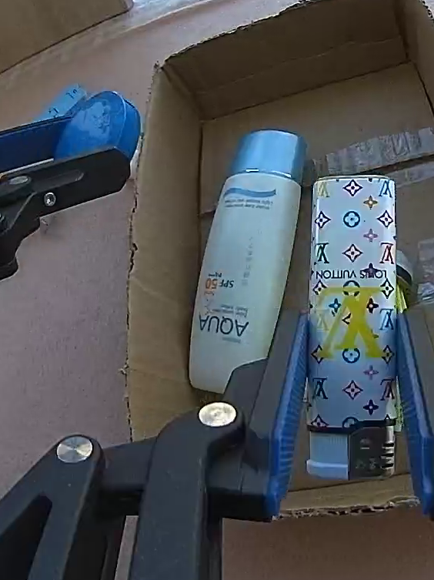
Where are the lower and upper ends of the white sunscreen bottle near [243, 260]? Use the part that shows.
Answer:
[219, 393] and [272, 128]
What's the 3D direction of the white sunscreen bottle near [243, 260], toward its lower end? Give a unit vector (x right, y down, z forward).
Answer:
x=-0.20, y=0.96, z=-0.20
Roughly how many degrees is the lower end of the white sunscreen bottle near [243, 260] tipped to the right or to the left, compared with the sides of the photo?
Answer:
Left by 11°.
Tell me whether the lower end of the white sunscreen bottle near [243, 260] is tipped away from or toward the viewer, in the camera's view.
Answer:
Toward.
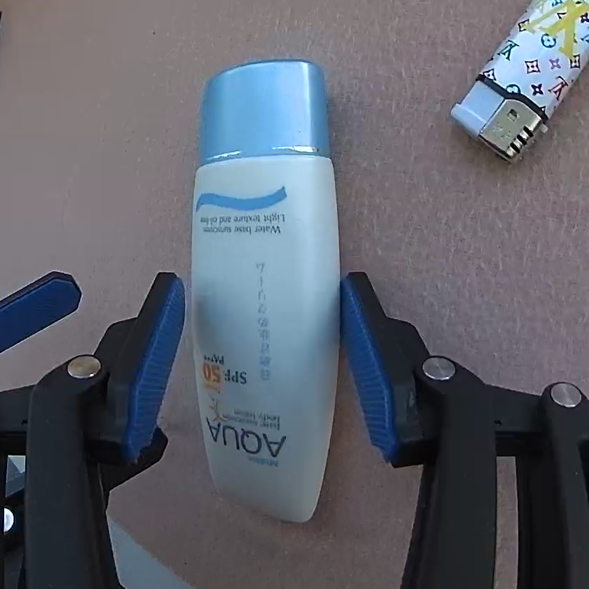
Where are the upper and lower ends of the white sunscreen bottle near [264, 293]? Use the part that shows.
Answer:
[260, 61] and [269, 522]
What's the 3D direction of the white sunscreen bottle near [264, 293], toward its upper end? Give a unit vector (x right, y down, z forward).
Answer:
x=-0.02, y=-0.99, z=-0.15
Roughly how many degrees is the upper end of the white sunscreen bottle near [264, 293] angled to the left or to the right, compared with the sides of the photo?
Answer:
Left by 1°.
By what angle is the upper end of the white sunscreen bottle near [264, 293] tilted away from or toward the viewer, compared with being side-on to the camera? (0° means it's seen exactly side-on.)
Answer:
Toward by 12°.
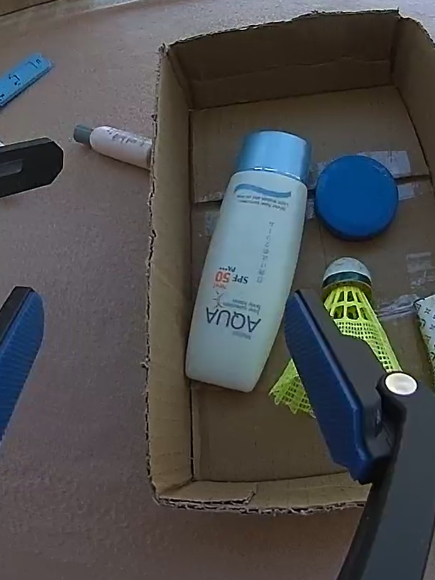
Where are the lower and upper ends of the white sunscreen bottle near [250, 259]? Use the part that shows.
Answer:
[218, 387] and [276, 129]
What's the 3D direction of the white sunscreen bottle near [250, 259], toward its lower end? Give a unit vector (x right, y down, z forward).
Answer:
x=-0.23, y=0.95, z=-0.20
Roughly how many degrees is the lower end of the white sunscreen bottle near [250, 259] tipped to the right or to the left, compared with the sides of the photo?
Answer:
Left by 13°.
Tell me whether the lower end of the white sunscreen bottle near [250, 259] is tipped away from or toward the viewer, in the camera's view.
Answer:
Toward.
